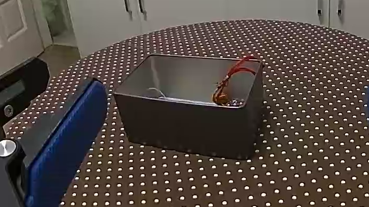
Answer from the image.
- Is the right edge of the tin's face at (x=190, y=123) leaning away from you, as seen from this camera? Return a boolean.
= false
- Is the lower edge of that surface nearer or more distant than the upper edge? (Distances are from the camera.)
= more distant
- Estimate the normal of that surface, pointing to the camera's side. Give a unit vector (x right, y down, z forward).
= [-0.36, 0.57, -0.74]
